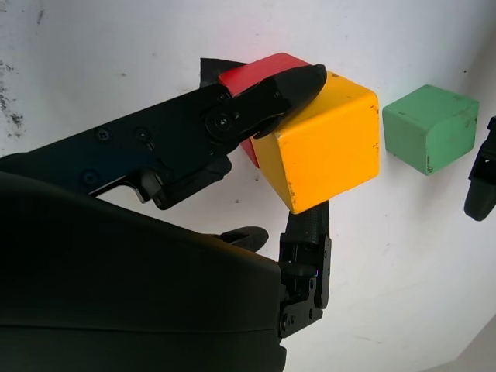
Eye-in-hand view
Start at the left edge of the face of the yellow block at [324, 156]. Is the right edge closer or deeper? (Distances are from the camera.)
Deeper

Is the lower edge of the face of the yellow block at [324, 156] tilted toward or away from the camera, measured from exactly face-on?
Away from the camera

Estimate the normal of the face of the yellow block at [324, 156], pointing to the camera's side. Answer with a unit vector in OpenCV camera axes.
[0.34, 0.50, -0.80]

